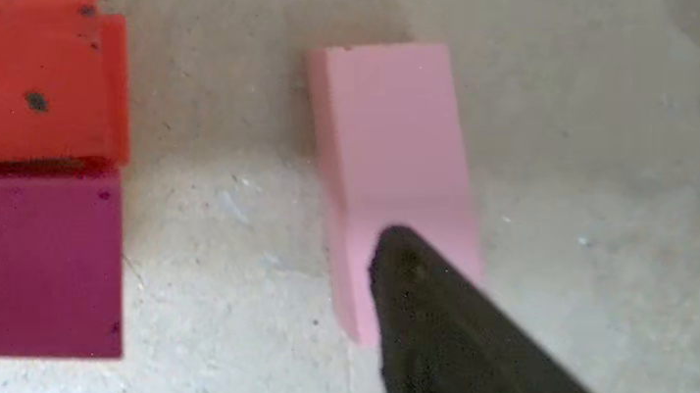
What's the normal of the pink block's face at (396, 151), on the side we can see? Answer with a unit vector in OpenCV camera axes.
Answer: x=0.31, y=0.17, z=-0.94
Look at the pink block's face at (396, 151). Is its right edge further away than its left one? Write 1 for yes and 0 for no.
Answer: 1
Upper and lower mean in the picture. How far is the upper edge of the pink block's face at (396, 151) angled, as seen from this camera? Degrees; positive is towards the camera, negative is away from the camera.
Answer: 7
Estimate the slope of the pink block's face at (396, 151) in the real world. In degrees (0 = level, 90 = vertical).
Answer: 2 degrees.
